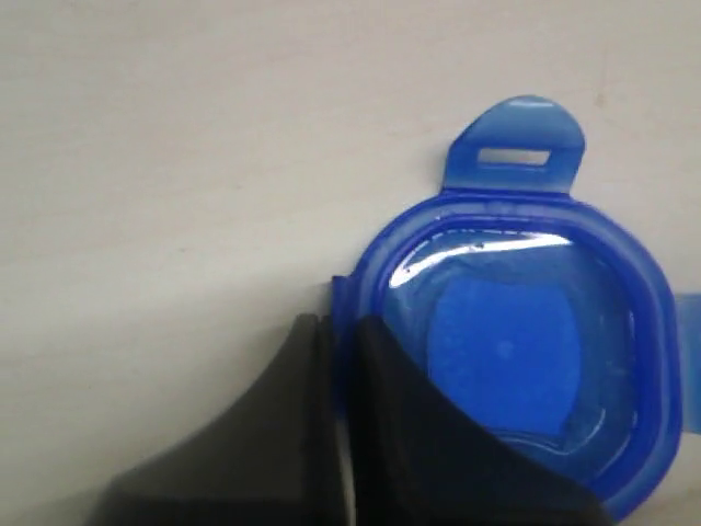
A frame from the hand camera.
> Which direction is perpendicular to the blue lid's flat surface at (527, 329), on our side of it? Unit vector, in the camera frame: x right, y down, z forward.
(0.03, -0.10, -1.00)
